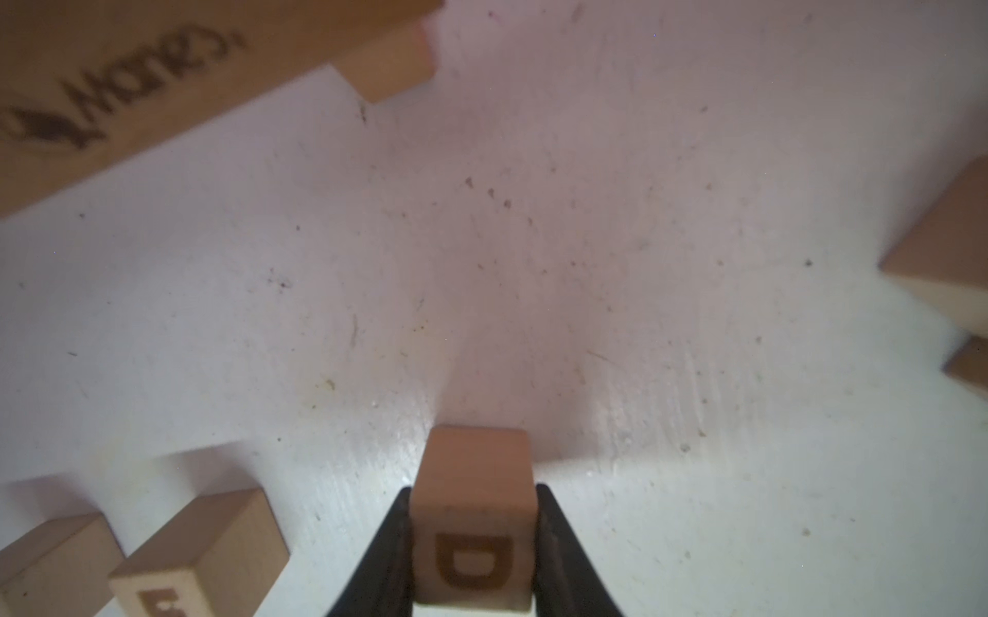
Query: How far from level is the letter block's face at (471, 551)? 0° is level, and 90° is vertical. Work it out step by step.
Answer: Normal (right, down, forward): [0.03, 0.15, -0.99]
Up: [-0.06, 0.23, -0.97]
Result: 7°
